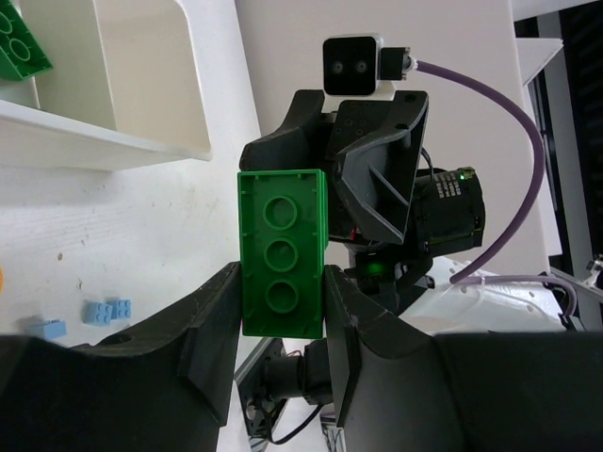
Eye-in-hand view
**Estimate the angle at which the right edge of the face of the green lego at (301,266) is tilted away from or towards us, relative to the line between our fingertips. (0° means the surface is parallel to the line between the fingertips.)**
5° towards us

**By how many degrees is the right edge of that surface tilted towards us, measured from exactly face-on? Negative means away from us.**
6

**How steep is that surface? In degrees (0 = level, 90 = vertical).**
83°

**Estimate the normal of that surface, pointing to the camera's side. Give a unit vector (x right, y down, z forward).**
(-0.10, 0.03, -0.99)

